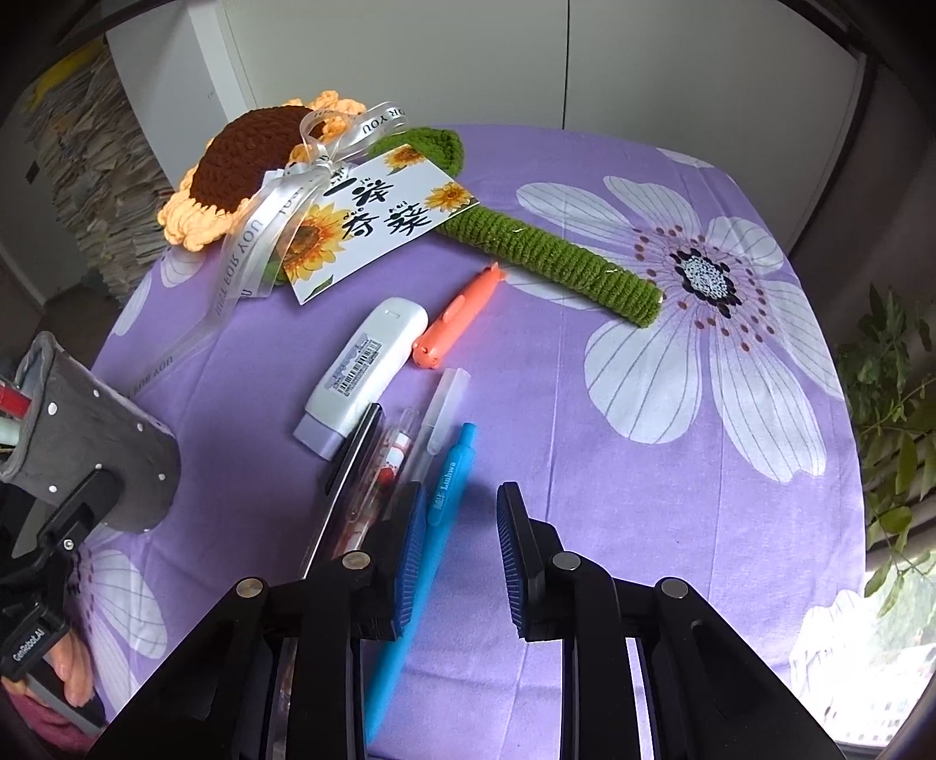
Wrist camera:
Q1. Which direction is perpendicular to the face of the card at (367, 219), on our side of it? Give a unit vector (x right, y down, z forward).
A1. x=-0.06, y=-0.34, z=-0.94

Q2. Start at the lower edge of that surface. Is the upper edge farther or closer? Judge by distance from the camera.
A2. farther

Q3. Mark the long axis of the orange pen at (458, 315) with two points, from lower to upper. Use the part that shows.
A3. (417, 365) and (500, 266)

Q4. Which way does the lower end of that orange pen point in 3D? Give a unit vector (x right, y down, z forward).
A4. x=-0.54, y=0.74, z=-0.40

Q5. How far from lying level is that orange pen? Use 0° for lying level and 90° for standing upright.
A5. 1 degree

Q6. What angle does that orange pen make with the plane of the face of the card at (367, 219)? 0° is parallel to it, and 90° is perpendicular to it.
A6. 9 degrees

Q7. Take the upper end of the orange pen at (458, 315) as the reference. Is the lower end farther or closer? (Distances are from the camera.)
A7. closer

